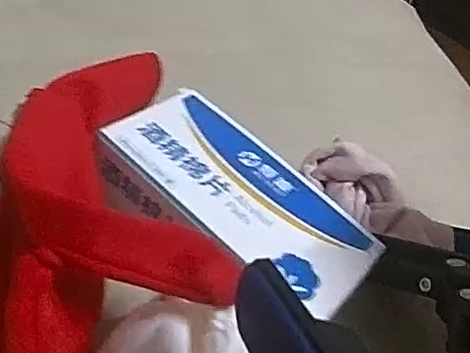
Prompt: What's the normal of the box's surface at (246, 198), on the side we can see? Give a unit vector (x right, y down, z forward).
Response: [0.33, -0.69, -0.64]

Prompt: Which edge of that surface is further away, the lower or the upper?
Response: The upper edge

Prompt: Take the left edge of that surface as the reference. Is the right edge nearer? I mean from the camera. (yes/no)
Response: No

